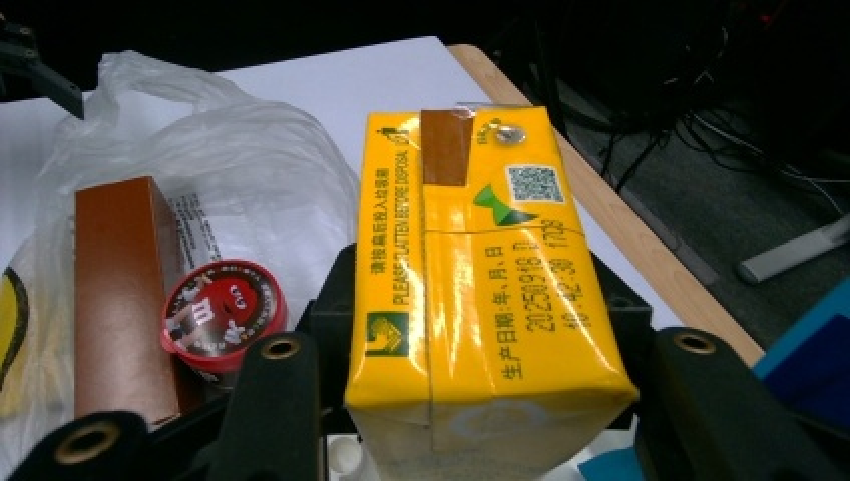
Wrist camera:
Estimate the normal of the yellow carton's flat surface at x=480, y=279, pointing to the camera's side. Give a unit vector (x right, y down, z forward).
[-0.06, -0.50, -0.87]
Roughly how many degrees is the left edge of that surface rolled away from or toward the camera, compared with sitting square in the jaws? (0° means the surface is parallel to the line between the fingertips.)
Away by 4 degrees
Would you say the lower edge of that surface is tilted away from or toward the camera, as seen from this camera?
Toward
